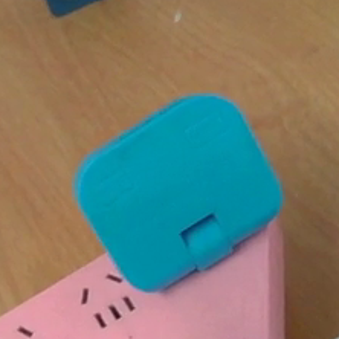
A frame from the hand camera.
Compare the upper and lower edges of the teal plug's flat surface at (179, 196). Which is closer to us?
the upper edge
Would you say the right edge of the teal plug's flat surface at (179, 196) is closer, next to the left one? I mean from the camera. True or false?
false
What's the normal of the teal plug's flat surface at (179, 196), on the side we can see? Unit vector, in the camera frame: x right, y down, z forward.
(0.28, 0.12, -0.95)
